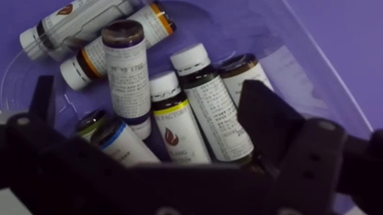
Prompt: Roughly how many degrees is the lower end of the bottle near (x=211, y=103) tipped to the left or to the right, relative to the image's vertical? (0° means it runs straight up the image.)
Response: to the right by 25°

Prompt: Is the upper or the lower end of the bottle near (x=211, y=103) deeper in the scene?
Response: the lower end

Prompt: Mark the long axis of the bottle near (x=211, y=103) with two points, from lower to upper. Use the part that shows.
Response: (x=240, y=165) and (x=185, y=47)

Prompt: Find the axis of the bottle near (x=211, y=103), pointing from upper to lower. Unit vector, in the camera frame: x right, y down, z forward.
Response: x=0.38, y=0.89, z=0.25

